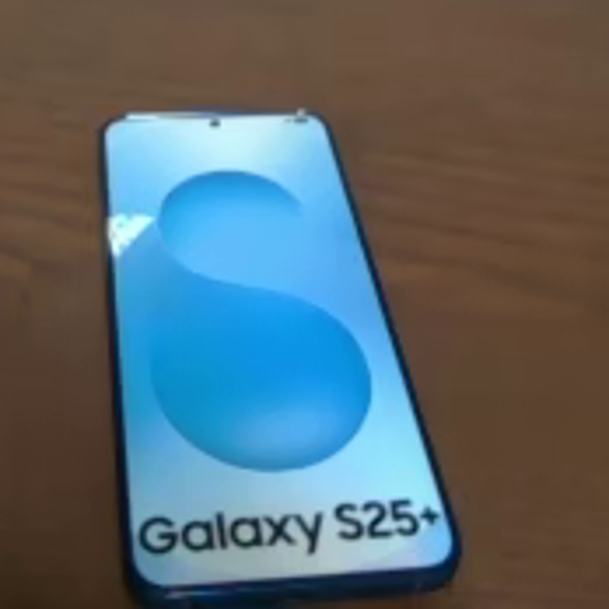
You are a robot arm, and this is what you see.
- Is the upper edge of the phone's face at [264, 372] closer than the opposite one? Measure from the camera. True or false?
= false
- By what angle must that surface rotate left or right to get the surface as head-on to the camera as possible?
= turn it 7 degrees left
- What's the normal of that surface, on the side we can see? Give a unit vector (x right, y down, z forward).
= [0.12, -0.66, -0.74]
